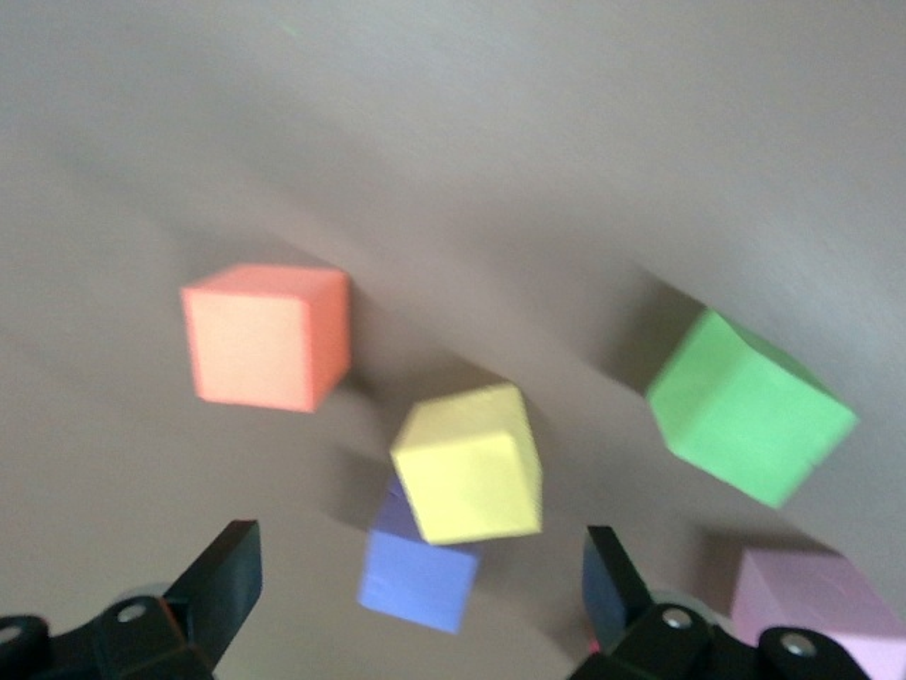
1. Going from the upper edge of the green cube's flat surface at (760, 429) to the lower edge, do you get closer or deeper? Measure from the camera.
Deeper.
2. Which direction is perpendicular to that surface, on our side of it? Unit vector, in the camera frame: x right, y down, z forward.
x=-0.12, y=0.36, z=-0.92
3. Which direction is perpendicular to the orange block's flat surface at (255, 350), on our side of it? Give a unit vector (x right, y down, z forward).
x=-0.14, y=0.33, z=-0.93
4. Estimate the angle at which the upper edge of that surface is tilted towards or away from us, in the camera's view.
23° towards us.
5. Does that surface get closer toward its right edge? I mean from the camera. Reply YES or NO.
YES
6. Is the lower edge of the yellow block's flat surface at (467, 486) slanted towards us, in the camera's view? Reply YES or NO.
NO
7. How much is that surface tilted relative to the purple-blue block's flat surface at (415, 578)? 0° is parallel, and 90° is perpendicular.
0°.
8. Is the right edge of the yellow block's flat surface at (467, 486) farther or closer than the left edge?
Closer.
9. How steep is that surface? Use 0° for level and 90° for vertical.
1°.
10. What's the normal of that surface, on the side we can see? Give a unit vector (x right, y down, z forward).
x=-0.14, y=0.33, z=-0.93
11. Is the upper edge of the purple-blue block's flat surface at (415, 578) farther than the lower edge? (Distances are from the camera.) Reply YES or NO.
NO
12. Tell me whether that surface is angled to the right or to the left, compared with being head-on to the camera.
To the left.
